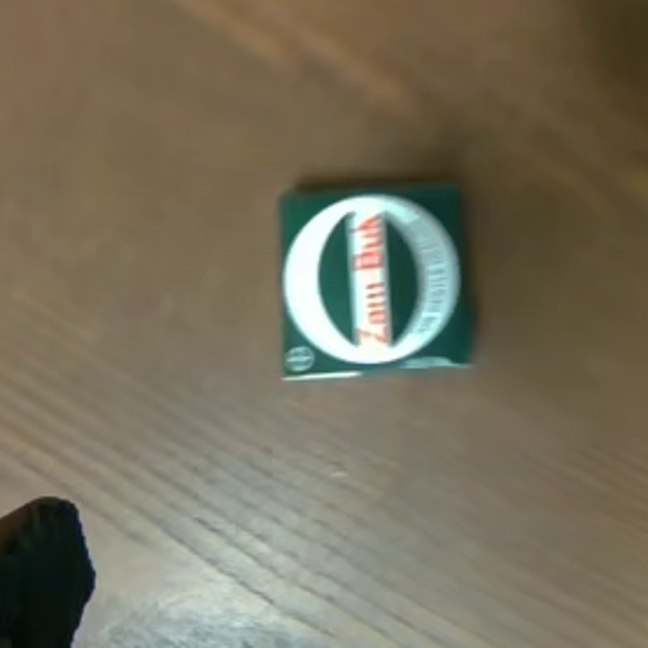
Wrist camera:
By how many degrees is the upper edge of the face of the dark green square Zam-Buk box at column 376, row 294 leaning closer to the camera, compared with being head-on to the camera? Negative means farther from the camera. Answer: -5
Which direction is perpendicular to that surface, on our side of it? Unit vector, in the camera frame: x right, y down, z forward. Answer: (-0.12, -0.05, -0.99)
